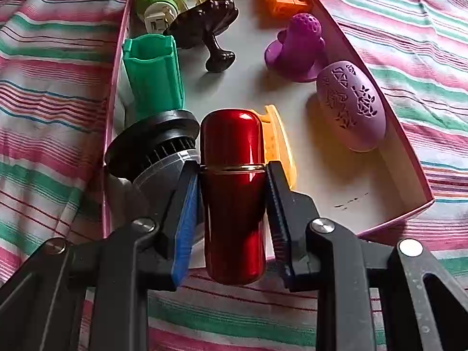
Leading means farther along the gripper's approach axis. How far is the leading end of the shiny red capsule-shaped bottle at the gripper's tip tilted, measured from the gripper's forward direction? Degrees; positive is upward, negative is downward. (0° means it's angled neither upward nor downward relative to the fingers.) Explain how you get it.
Ends: upper (230, 109); lower (235, 285)
Axis, lower to upper (right, down, forward): x=-0.03, y=-0.99, z=-0.14
Fingers: x=-0.02, y=-0.53, z=0.85
Result: 66
